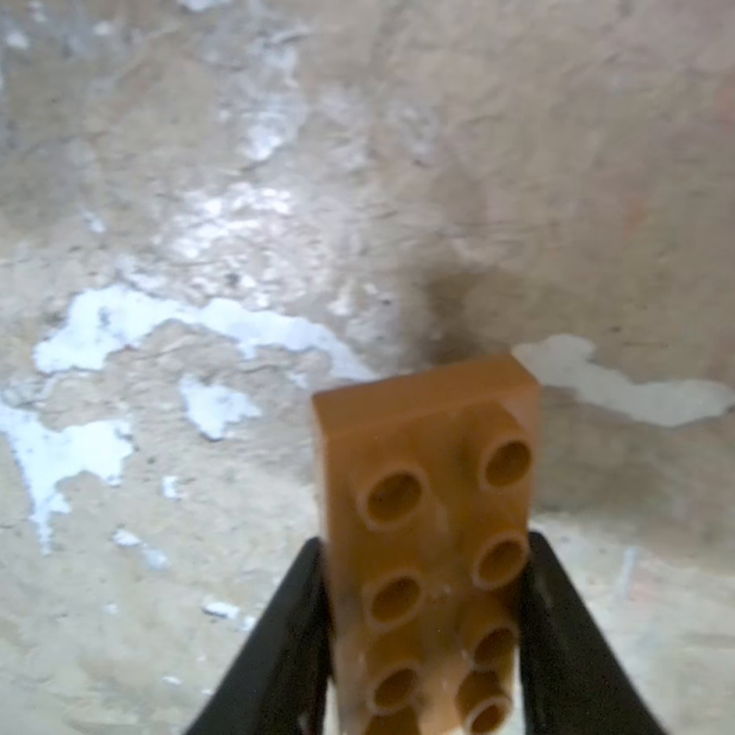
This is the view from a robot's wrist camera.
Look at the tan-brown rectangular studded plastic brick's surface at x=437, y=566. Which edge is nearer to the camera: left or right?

The left edge

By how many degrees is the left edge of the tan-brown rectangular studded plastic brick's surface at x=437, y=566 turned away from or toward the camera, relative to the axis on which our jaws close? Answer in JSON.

{"direction": "toward", "degrees": 17}

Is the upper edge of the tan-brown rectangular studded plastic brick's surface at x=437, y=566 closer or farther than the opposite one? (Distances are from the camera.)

Closer

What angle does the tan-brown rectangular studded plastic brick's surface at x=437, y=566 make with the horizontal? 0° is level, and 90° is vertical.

23 degrees

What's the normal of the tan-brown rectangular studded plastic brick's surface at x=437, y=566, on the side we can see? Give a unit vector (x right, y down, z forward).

x=0.21, y=0.48, z=-0.86

